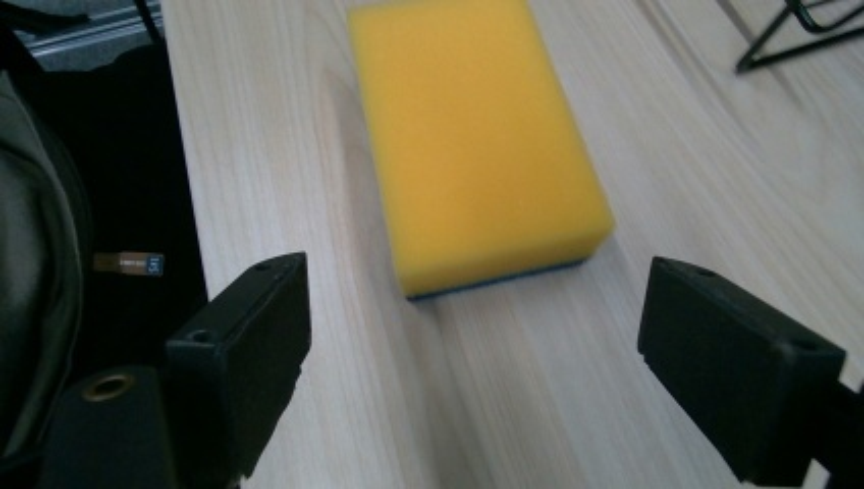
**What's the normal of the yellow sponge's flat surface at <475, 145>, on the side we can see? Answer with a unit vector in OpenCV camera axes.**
[-0.03, -0.33, -0.94]

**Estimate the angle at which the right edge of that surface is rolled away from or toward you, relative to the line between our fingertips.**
2 deg toward

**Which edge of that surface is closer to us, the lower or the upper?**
lower

